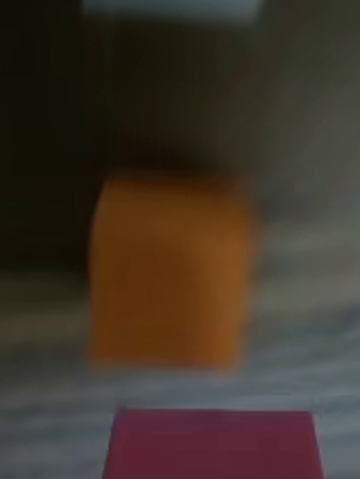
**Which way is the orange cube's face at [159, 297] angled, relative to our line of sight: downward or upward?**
Down

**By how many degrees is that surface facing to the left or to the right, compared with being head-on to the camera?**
3° left

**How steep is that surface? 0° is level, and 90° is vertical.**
7°

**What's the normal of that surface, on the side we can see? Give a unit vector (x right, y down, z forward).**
[-0.03, 0.21, -0.98]

